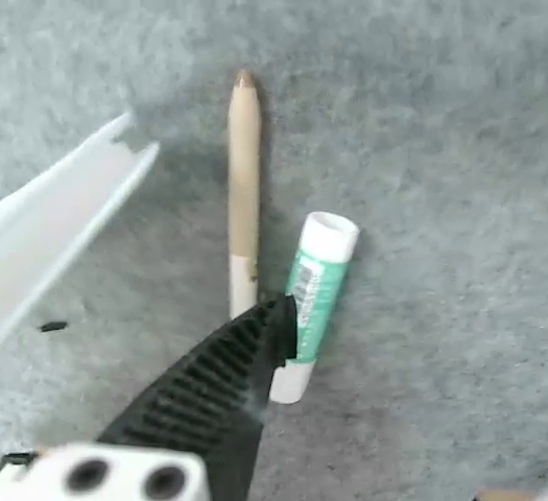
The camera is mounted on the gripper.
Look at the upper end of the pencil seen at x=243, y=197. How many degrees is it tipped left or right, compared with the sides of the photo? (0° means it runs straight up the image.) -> left by 1°
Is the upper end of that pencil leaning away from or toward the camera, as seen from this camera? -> toward
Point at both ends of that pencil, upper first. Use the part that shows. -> x=242, y=70 and x=244, y=317
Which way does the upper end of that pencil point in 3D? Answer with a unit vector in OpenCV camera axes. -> (0.01, -0.94, -0.34)
